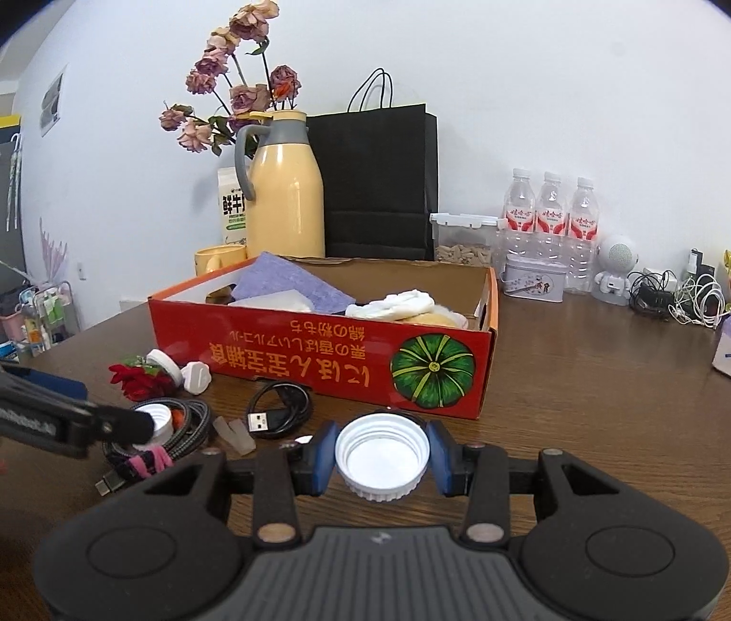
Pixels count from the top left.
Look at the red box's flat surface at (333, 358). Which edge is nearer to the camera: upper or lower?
Upper.
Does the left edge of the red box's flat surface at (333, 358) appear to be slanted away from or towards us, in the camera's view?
Away.
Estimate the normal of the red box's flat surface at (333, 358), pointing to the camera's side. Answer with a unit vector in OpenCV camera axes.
[-0.32, 0.34, -0.88]
